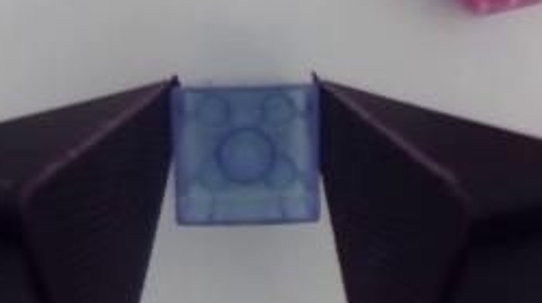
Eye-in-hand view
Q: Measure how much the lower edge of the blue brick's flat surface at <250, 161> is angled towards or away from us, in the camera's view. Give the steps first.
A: Normal (right, down, forward): x=0.05, y=0.20, z=-0.98
Result: away from us by 13 degrees
